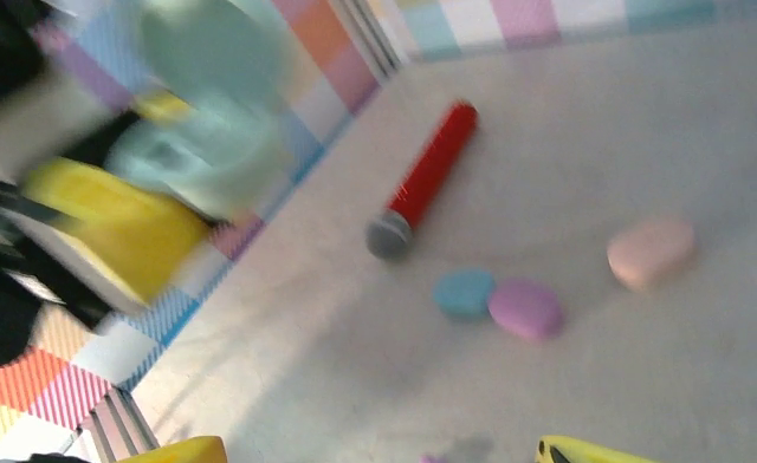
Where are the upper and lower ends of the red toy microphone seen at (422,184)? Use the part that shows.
(470,104) and (378,257)

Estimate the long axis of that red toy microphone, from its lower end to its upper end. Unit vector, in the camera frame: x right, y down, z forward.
x=0.46, y=-0.75, z=0.47

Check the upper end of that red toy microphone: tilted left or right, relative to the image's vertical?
Right

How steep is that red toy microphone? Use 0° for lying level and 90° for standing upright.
2 degrees

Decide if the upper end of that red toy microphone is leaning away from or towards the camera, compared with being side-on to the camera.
Away

